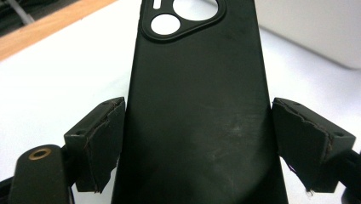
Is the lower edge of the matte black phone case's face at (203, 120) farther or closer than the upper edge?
Closer
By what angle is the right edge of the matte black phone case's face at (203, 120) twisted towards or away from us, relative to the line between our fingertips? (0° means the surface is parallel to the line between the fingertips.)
1 deg away
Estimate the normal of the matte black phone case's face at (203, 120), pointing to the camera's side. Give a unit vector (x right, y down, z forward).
x=0.02, y=-0.35, z=-0.94
